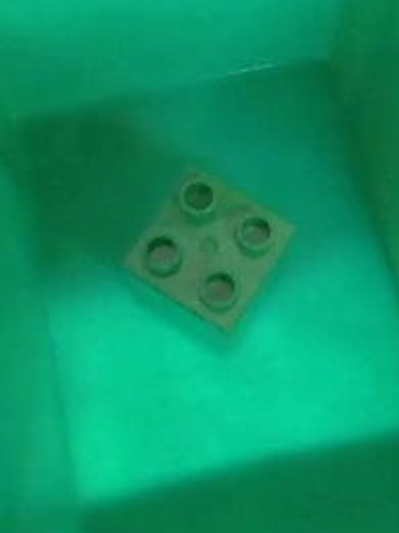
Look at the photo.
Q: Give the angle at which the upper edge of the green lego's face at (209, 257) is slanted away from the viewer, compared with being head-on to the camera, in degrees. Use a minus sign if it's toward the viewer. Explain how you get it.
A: Normal (right, down, forward): x=0.01, y=-0.21, z=-0.98
Result: 13
